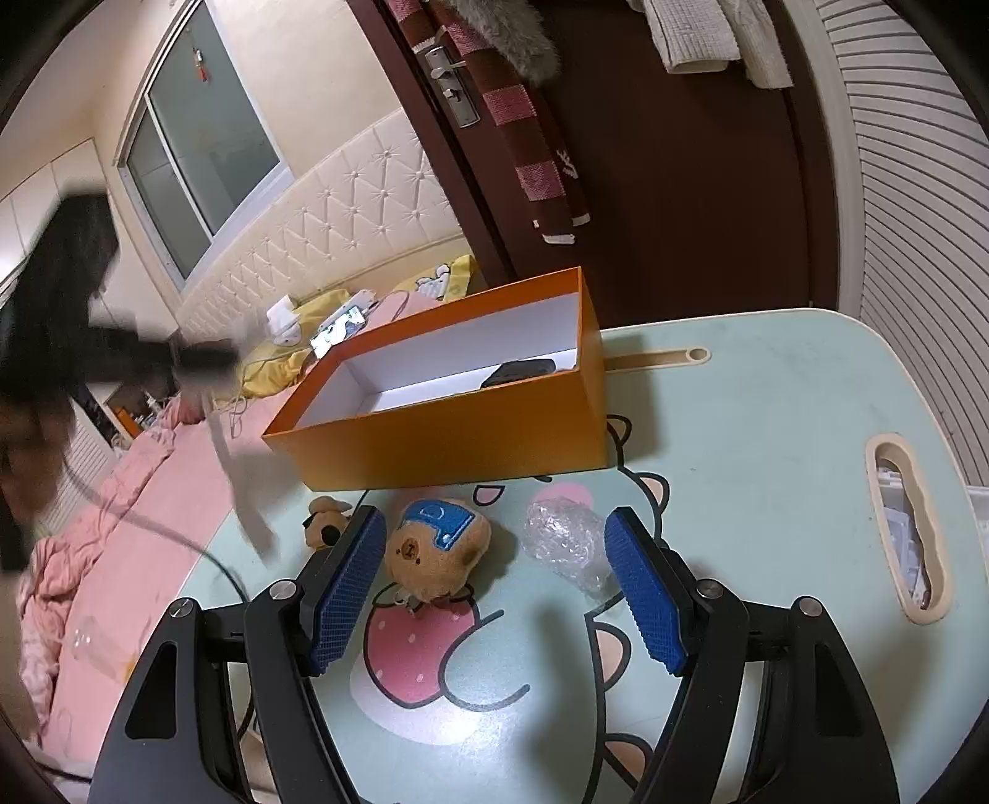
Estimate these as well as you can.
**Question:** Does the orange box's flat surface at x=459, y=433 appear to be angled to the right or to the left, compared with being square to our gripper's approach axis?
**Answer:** Left

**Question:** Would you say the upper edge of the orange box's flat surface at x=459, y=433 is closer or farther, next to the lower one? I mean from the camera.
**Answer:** Closer

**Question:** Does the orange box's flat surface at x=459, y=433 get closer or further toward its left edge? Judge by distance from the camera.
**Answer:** Further

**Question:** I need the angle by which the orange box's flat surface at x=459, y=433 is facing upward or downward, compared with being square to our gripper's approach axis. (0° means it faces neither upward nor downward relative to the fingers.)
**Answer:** 28 degrees down

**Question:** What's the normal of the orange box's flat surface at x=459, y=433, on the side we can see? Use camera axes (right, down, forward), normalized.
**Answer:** [-0.18, 0.65, -0.74]

